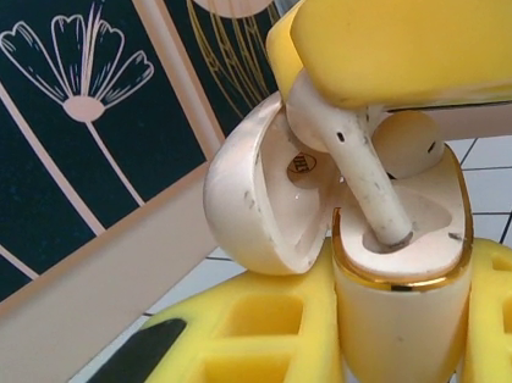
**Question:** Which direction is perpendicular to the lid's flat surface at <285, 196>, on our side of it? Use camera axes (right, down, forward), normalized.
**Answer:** (0.75, -0.23, -0.62)

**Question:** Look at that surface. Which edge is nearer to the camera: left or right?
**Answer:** Left.

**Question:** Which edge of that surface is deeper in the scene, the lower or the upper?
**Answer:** Upper.

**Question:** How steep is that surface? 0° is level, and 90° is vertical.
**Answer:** 83 degrees.

